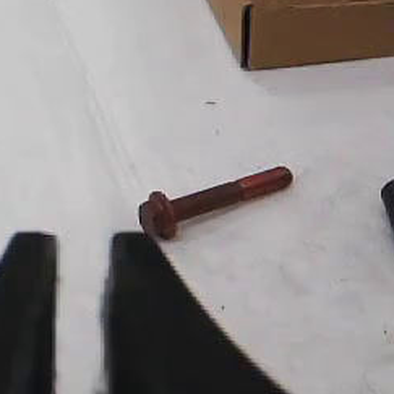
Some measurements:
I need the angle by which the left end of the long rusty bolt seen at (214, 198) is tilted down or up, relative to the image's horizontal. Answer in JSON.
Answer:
{"direction": "down", "degrees": 18}
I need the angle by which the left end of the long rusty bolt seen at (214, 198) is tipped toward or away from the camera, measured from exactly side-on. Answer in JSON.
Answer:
{"direction": "toward", "degrees": 33}
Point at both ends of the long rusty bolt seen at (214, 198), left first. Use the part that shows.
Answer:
(140, 222) and (291, 173)
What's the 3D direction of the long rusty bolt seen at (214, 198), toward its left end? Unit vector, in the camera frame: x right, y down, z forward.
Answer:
x=-0.81, y=0.27, z=-0.52
